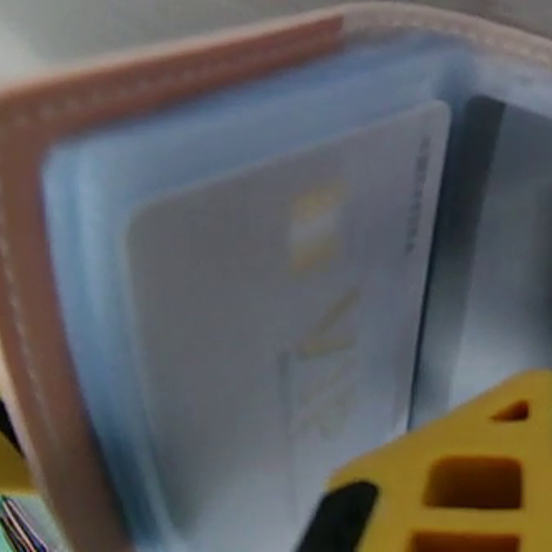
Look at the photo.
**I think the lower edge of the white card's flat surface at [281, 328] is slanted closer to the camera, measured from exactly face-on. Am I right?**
nope

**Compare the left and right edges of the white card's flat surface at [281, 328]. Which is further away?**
right

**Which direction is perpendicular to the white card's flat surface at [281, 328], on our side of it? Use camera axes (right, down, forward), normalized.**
(0.63, 0.43, -0.65)

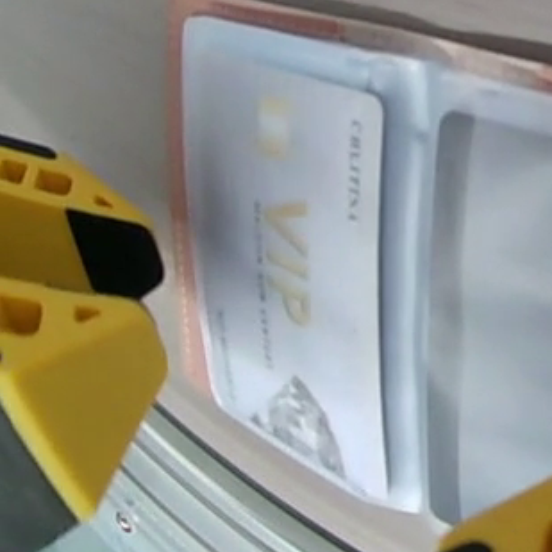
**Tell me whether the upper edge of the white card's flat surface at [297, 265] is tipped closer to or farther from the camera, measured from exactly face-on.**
closer

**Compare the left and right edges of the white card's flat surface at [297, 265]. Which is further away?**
left

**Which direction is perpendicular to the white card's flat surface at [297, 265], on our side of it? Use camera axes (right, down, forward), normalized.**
(-0.74, 0.30, -0.60)

